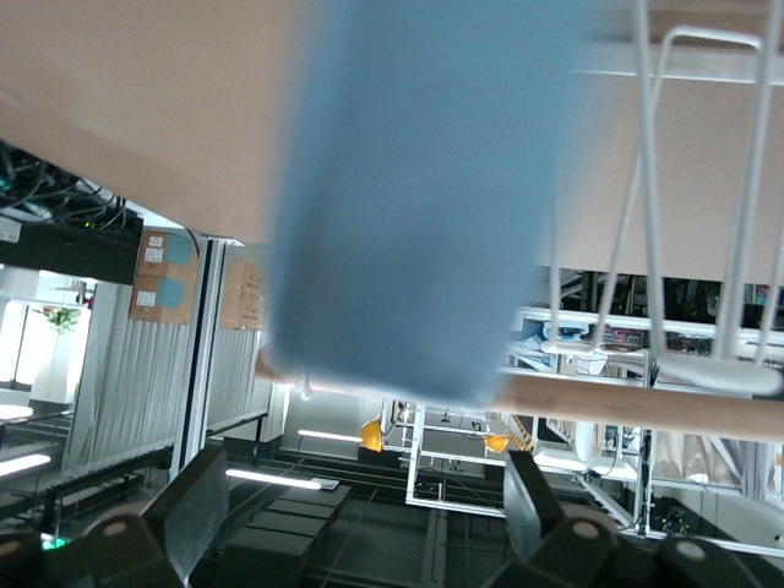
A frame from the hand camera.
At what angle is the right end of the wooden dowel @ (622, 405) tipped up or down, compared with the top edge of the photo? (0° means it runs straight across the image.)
8 degrees down.

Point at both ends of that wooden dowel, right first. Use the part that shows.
(783, 427) and (495, 388)

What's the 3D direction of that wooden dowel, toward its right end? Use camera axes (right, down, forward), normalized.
x=0.99, y=0.12, z=-0.10

